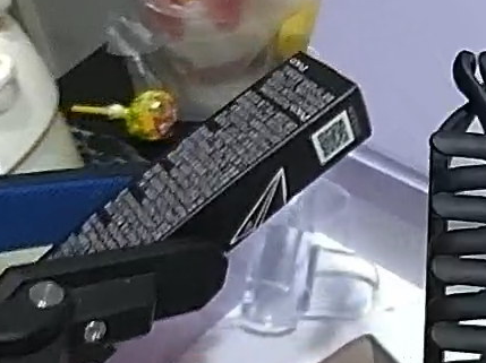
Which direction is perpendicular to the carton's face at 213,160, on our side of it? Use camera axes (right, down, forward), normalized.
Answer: x=-0.36, y=-0.62, z=-0.69
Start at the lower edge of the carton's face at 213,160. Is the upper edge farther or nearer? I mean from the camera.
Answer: Farther
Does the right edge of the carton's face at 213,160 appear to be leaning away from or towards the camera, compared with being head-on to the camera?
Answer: Towards the camera
